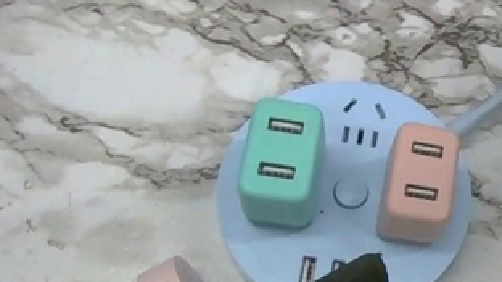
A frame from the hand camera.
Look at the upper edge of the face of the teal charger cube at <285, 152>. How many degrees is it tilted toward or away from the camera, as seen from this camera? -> Away from the camera by 19 degrees.
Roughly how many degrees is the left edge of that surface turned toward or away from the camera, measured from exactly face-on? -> Away from the camera by 1 degree.
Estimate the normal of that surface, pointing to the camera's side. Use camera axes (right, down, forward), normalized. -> x=-0.05, y=-0.34, z=-0.94
